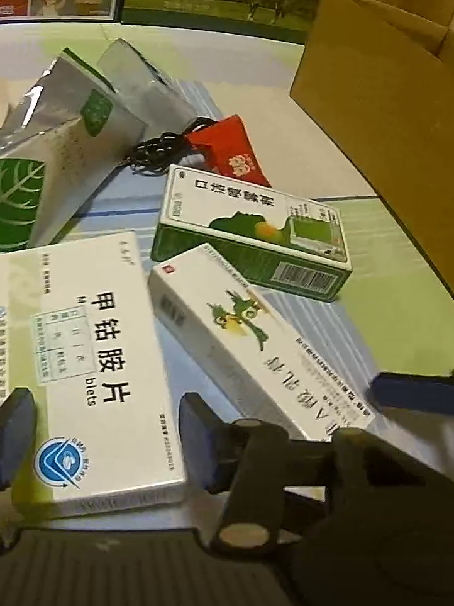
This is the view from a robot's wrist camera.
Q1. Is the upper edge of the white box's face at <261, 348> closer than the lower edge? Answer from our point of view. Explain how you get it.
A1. Normal (right, down, forward): (0.28, -0.61, -0.74)
Result: No

